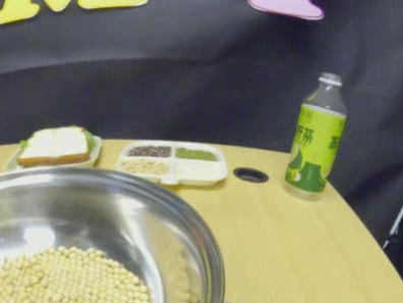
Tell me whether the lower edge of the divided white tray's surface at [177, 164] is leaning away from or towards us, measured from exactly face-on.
towards us

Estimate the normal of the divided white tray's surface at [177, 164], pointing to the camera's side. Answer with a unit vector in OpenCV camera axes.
(0.10, -0.94, -0.34)

